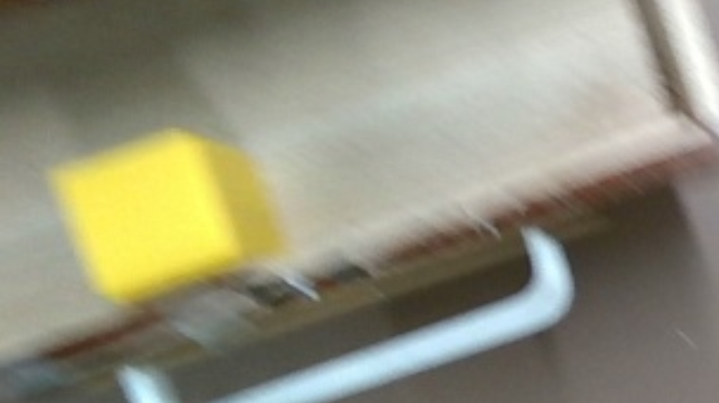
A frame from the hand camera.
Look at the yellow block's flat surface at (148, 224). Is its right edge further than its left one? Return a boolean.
False
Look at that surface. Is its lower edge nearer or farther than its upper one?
Nearer.
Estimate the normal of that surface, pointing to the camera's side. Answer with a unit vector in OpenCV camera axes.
x=-0.29, y=-0.19, z=-0.94
